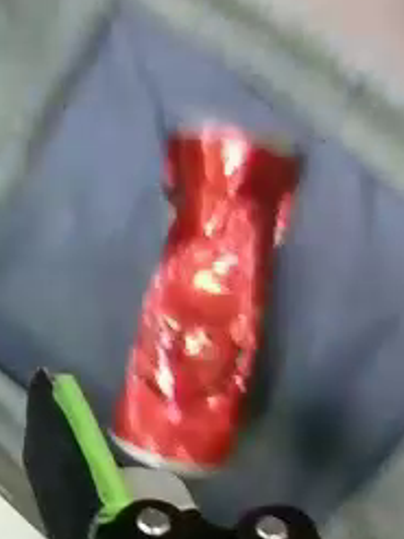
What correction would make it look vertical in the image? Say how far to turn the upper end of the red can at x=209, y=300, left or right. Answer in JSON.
{"turn": "left", "degrees": 15}

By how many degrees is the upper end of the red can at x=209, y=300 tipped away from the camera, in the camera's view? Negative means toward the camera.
-8

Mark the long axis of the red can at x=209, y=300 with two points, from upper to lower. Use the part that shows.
x=246, y=131 and x=158, y=466

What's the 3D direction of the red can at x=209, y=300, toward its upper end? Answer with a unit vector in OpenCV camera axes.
x=0.25, y=-0.96, z=-0.10

